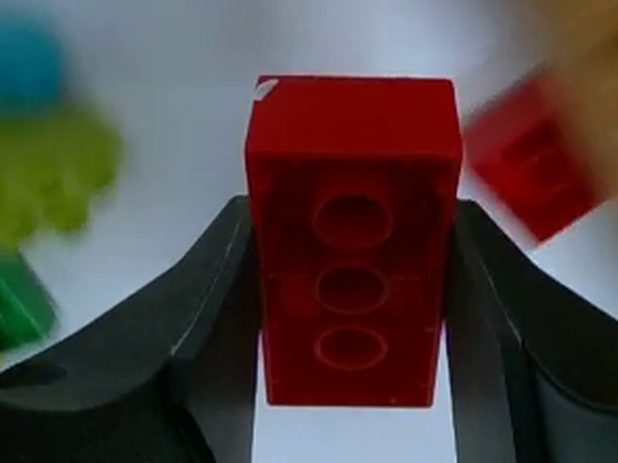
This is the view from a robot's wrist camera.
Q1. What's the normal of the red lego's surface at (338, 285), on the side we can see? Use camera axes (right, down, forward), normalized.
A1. [-0.04, 0.67, -0.74]

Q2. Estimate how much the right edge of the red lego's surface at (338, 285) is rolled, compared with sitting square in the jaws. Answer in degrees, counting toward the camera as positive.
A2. 0

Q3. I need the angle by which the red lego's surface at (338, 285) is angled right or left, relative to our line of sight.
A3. 1 deg left

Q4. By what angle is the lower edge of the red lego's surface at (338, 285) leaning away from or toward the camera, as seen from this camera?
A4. 46 deg away from the camera

